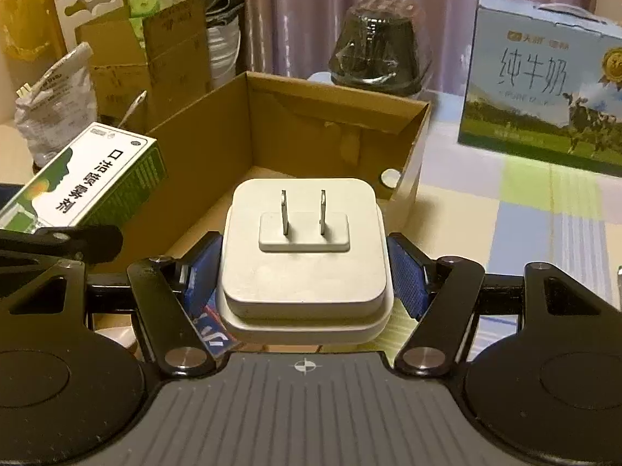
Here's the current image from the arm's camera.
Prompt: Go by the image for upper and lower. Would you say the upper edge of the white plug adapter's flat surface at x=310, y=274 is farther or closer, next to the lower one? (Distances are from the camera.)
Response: Farther.

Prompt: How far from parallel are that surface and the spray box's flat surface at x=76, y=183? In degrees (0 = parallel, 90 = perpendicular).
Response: 7 degrees.

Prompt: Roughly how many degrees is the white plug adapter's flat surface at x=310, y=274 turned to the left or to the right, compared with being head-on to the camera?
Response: 2 degrees to the left.

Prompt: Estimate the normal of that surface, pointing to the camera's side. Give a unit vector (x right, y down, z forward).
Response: x=-0.03, y=-0.68, z=-0.73

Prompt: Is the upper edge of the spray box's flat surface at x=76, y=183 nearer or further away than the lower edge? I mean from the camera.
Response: Further away.

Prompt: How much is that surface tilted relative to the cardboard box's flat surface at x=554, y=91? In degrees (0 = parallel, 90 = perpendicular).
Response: 81 degrees.

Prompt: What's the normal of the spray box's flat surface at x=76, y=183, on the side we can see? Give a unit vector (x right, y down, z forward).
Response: x=0.00, y=-0.60, z=-0.80

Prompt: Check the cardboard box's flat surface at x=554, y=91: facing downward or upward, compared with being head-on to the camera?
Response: Downward.

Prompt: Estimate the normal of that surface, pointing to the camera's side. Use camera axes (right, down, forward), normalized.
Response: x=-0.39, y=0.64, z=-0.66

